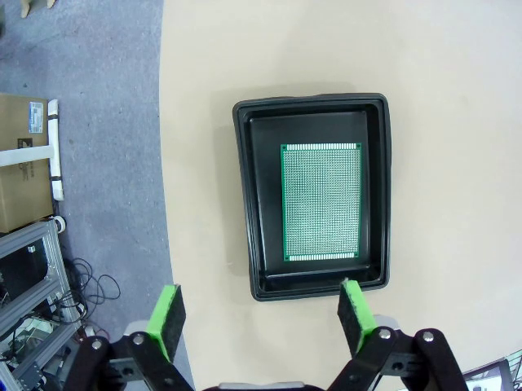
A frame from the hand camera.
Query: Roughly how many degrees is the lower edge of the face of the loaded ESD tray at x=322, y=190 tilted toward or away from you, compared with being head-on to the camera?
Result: away by 11°
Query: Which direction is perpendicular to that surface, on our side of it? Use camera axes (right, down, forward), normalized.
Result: [-0.04, 0.21, -0.98]
